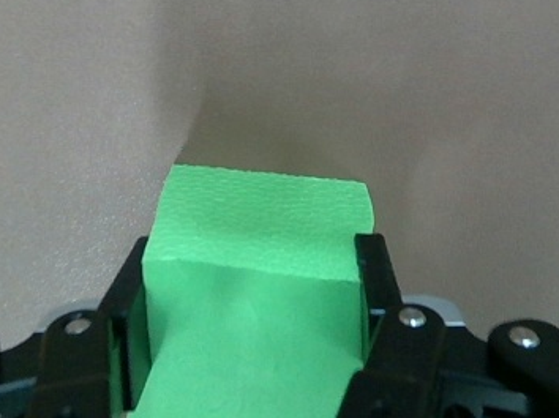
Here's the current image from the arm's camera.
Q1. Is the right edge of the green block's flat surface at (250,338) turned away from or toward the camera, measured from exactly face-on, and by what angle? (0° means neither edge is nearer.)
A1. Toward by 5°

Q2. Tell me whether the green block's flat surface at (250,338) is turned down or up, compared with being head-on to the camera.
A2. Down

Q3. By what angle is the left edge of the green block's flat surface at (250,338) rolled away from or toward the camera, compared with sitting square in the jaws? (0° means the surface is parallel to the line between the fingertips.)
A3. Away by 1°

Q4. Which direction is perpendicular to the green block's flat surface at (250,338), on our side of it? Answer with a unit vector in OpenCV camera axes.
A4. (-0.04, 0.30, -0.95)

